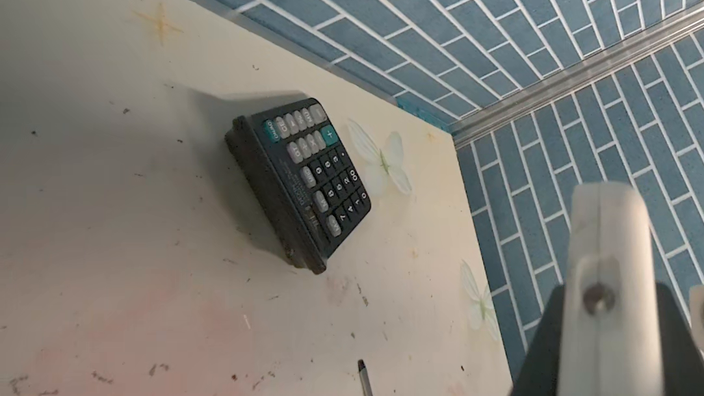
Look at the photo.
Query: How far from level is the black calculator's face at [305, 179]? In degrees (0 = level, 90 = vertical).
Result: 6°
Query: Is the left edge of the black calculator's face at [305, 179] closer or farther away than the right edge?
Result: closer
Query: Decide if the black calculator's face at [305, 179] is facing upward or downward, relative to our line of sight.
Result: up
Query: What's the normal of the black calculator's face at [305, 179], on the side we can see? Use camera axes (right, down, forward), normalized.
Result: [0.81, -0.38, -0.44]
